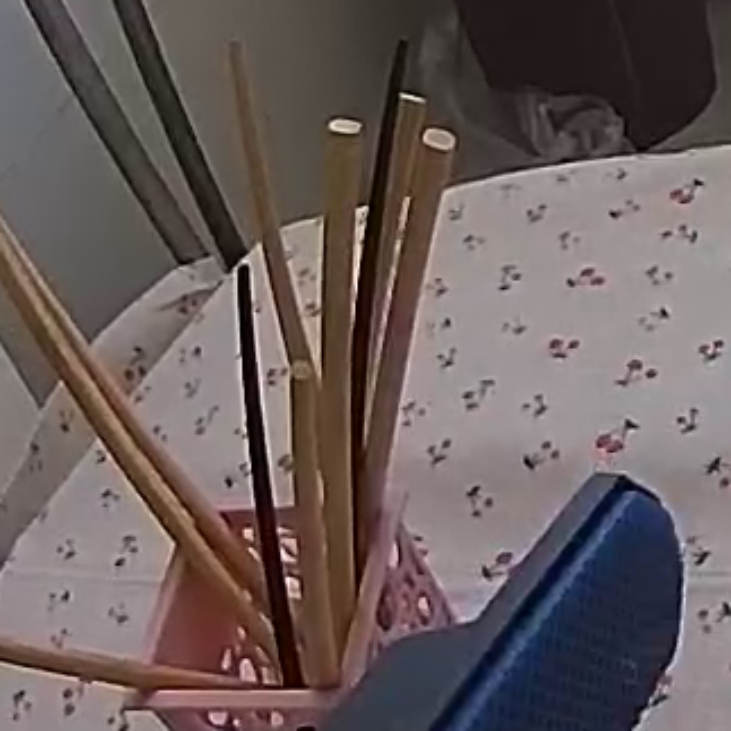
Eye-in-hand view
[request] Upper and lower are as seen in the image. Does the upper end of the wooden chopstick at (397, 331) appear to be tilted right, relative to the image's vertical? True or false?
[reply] True.
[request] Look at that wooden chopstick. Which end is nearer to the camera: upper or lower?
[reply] The upper end.
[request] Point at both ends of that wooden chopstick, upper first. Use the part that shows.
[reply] (441, 127) and (366, 537)
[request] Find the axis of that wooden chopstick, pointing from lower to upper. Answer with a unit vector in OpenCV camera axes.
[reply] (0.15, -0.77, -0.62)
